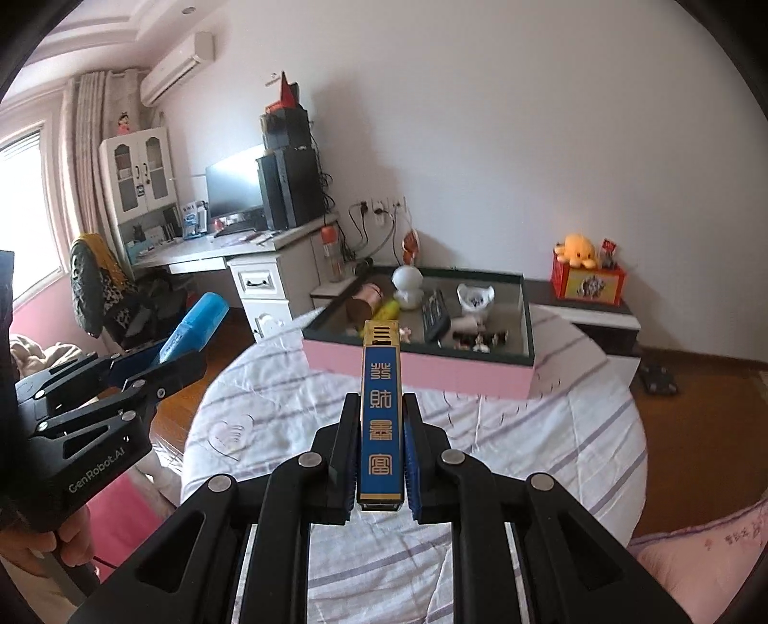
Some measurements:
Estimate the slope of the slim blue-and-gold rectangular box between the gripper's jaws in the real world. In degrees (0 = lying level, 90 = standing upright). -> 9°.
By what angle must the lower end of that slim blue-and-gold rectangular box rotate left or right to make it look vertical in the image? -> Turn it right by 1°.
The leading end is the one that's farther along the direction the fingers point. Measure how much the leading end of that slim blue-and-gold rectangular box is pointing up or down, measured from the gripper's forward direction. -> Up by 26°.
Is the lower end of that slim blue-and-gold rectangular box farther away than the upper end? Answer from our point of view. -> No.
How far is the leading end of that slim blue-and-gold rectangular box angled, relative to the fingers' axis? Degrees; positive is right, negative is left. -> 2
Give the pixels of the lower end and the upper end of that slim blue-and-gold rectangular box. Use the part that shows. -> x=379, y=511 and x=383, y=321
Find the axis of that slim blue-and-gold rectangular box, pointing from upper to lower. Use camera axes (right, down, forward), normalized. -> [-0.01, 0.61, -0.79]
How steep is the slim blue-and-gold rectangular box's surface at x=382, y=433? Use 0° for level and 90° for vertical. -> 12°.
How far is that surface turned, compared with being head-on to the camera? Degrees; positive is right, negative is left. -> 3
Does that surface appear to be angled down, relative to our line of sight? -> No.
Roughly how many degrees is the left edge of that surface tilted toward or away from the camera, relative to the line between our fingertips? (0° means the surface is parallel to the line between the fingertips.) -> Toward by 1°.
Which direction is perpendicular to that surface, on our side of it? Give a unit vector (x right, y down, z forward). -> [0.04, -0.80, -0.60]
